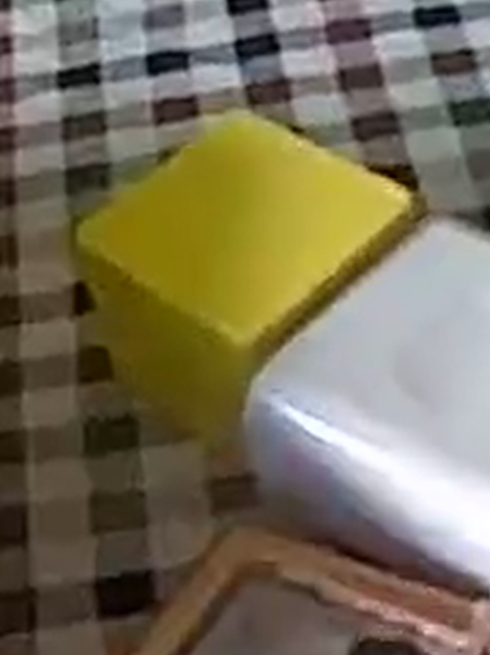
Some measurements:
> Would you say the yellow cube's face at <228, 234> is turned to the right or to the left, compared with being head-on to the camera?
left
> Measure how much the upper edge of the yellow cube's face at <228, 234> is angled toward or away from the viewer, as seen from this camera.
away by 48°
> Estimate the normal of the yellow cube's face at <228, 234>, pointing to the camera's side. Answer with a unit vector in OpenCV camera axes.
[-0.15, -0.69, -0.71]
